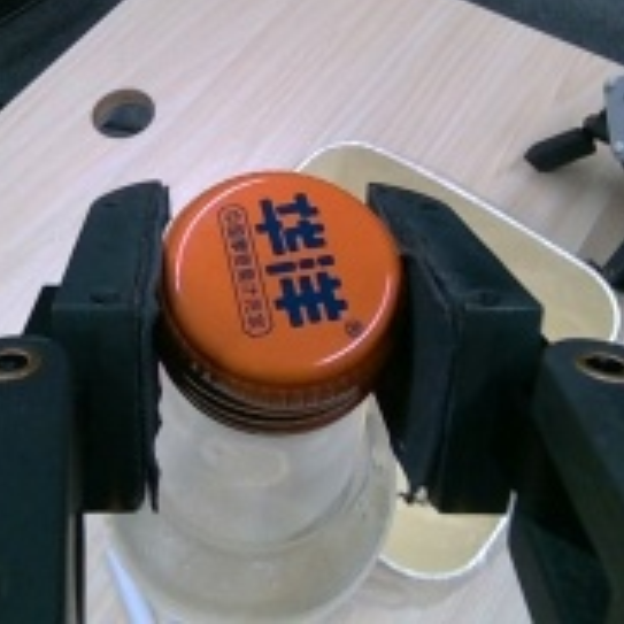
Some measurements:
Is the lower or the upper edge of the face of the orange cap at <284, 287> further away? Upper
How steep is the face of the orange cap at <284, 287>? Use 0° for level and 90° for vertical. 7°
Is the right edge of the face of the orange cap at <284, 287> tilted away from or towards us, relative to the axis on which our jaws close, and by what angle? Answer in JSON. {"direction": "none", "degrees": 0}
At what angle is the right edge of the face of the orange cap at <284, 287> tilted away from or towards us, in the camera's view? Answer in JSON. {"direction": "away", "degrees": 6}
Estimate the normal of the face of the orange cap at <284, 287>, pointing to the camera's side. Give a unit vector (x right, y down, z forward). x=0.12, y=-0.47, z=-0.88
